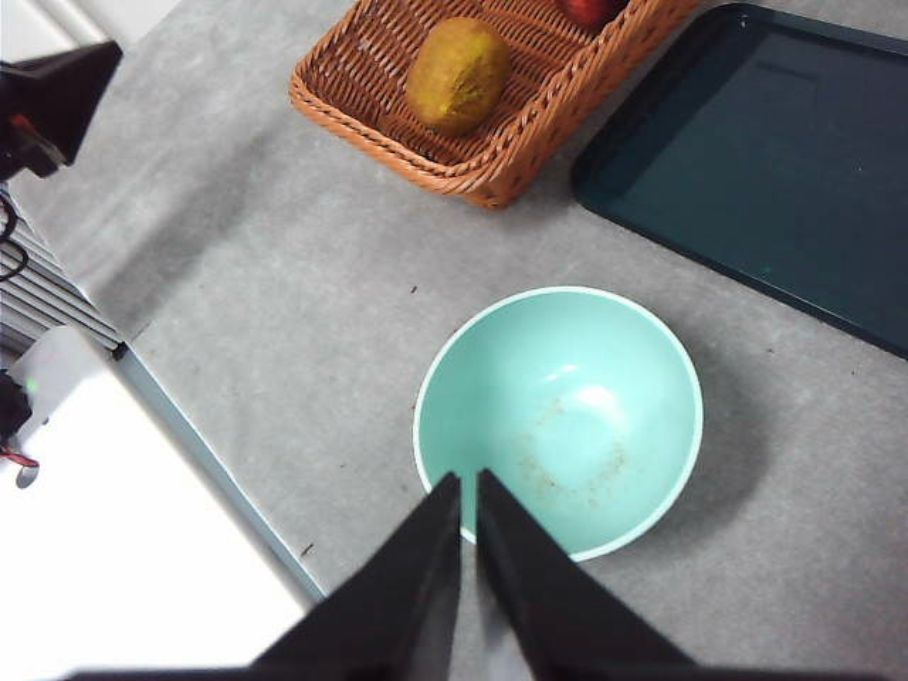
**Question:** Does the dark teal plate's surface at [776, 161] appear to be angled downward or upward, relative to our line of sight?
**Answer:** Up.

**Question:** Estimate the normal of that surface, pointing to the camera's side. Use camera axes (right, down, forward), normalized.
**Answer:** [-0.36, -0.44, -0.82]

